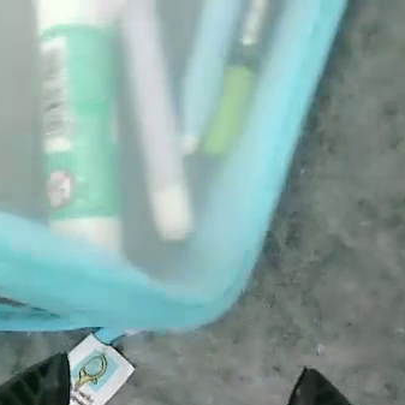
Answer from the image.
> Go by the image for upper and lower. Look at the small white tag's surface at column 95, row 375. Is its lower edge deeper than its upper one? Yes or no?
Yes.
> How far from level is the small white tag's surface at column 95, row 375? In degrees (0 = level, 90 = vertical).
1°.
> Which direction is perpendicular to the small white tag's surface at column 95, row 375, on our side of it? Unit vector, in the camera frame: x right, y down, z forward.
(0.17, 0.13, -0.98)
